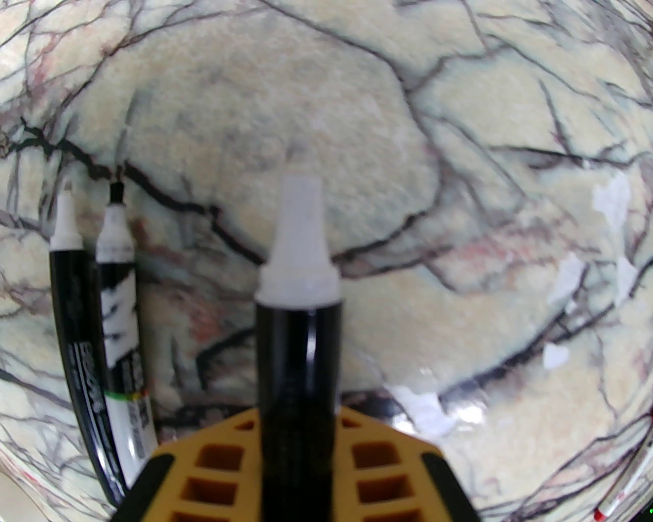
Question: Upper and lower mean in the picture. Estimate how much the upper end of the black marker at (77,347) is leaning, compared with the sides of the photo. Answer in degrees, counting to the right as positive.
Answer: -9

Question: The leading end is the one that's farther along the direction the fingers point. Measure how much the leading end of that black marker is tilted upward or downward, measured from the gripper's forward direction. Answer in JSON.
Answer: {"direction": "up", "degrees": 60}

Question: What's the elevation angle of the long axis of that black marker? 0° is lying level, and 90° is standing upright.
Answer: 3 degrees.

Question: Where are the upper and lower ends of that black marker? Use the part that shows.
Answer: (70,181) and (123,504)

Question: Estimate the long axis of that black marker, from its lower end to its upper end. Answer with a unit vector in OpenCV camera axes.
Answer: x=-0.08, y=-1.00, z=0.01

